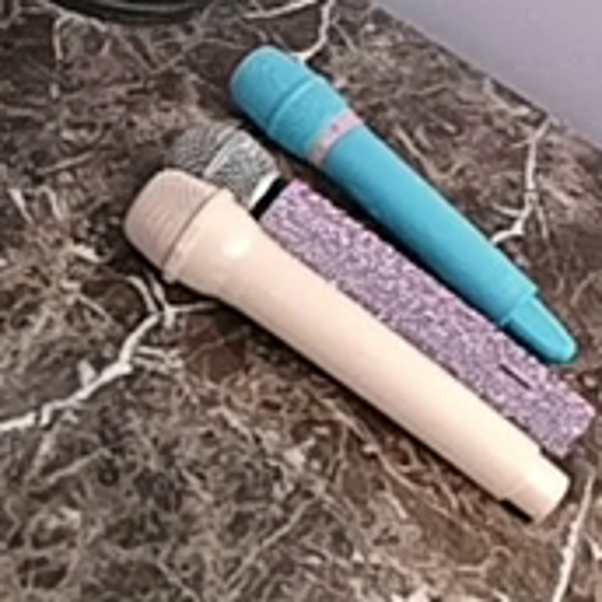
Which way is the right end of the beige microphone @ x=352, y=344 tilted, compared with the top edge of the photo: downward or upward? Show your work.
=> Ends: right x=556, y=505; left x=140, y=191
Result: Down
